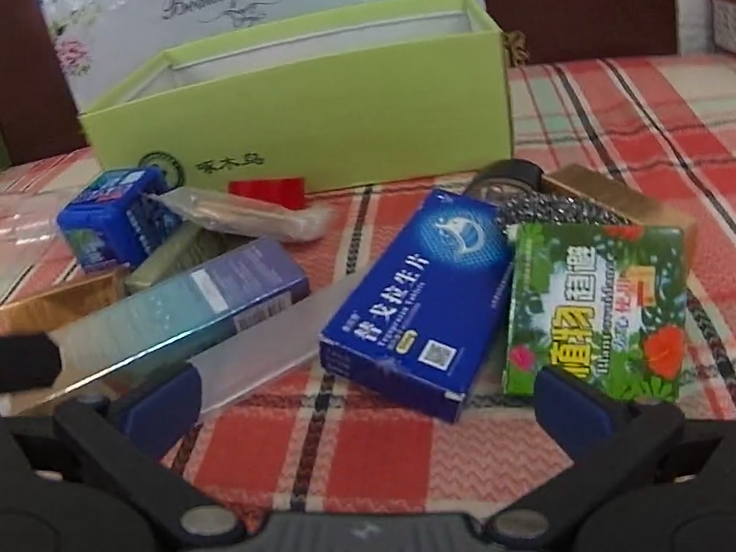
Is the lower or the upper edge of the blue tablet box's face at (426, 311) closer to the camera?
Lower.
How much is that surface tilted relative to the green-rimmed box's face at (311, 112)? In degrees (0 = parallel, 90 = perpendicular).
86°.
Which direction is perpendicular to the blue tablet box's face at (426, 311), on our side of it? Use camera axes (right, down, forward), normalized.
[-0.03, -0.72, -0.69]
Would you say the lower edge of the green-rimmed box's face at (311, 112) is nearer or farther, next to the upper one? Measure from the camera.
Farther.
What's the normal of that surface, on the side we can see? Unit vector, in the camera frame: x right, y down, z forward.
[-0.05, 0.64, -0.76]
